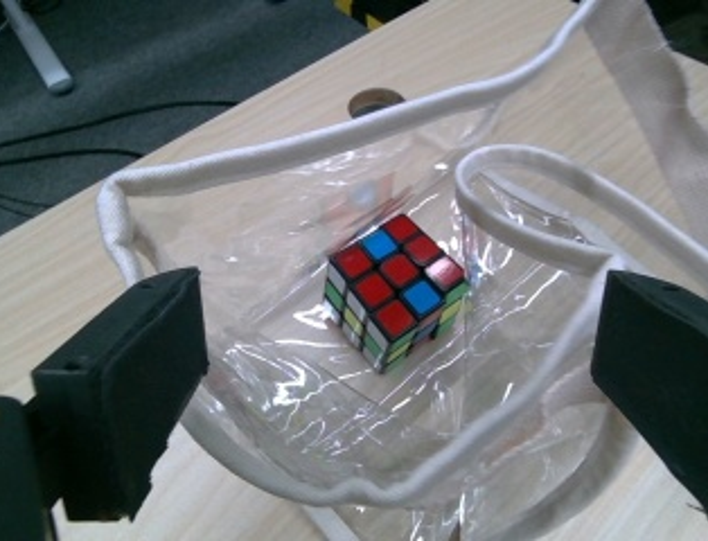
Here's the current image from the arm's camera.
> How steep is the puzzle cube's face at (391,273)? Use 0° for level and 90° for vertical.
3°.
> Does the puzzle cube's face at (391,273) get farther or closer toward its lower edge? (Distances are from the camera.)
Closer.
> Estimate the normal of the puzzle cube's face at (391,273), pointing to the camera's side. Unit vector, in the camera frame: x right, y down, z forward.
[0.01, -0.50, -0.87]
